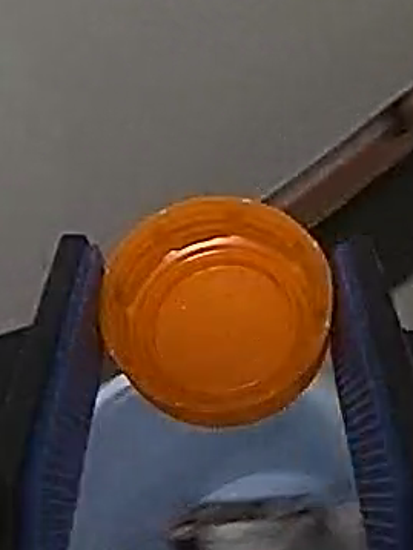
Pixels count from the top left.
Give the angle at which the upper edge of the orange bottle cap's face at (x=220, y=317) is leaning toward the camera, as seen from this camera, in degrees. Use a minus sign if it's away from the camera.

-2

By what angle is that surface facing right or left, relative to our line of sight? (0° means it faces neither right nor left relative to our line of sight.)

0 deg

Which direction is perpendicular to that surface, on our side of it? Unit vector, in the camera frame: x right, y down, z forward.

(-0.01, -0.07, -1.00)

